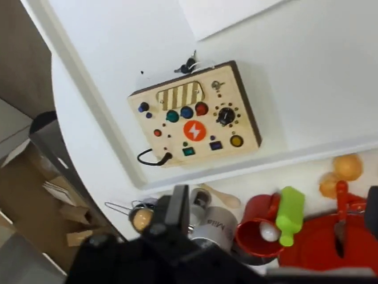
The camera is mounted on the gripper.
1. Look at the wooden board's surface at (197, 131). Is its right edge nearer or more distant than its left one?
nearer
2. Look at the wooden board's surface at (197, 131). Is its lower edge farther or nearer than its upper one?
farther
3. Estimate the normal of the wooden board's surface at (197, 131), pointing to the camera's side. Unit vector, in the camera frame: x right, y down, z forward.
x=-0.33, y=0.47, z=-0.82
